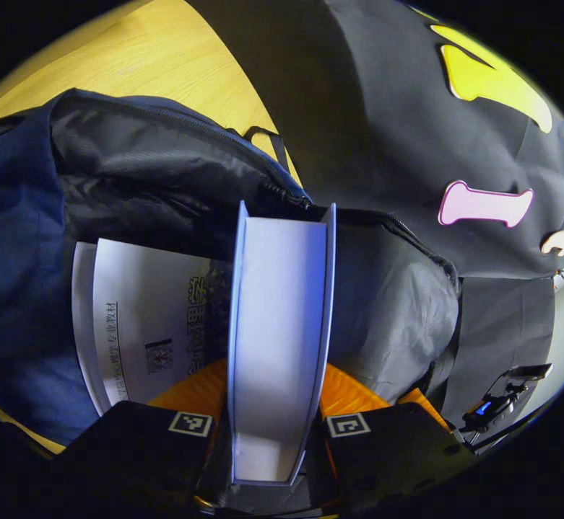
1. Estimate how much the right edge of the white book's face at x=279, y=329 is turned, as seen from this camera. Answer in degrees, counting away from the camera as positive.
2
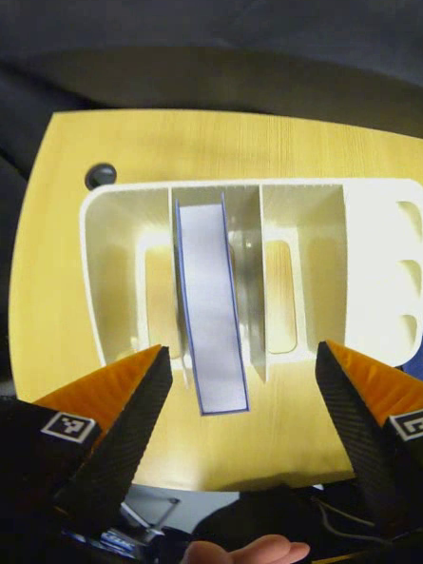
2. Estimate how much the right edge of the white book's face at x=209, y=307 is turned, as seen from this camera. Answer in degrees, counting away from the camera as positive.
-7
